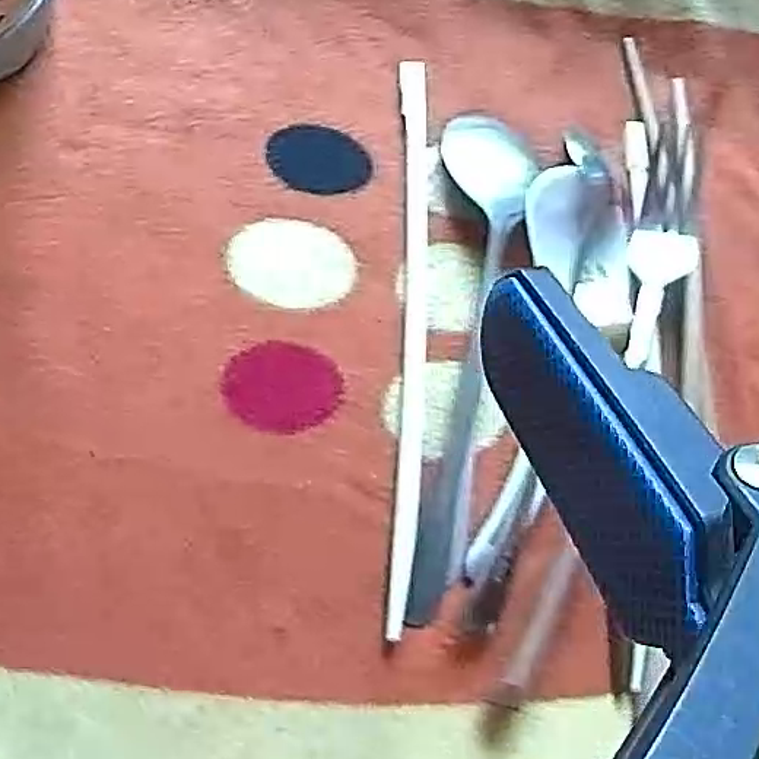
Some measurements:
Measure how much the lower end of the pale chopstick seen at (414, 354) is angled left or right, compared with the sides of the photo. 2° left
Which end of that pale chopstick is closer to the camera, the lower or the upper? the lower end
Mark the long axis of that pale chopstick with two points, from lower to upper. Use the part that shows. (391, 644) and (414, 61)
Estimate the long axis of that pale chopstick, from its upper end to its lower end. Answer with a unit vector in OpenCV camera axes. [-0.04, 0.94, -0.34]
